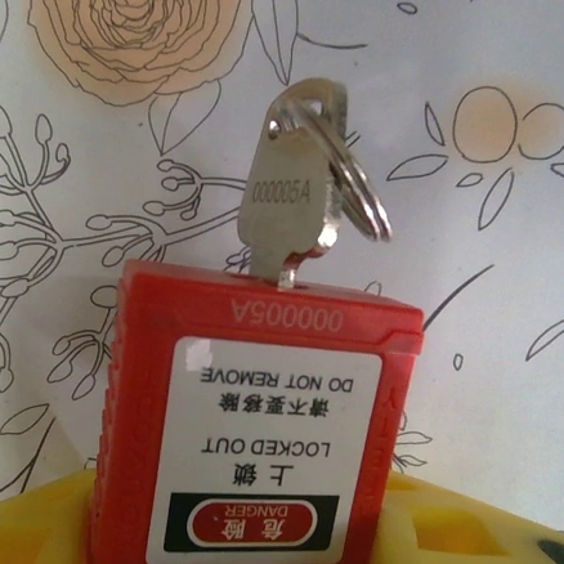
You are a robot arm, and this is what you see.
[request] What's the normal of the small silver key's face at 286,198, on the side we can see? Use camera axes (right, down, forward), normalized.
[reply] (-0.76, -0.15, -0.63)
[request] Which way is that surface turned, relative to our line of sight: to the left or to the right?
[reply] Left
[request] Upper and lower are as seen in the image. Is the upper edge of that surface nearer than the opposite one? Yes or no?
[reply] No
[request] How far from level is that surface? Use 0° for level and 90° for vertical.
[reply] 55 degrees
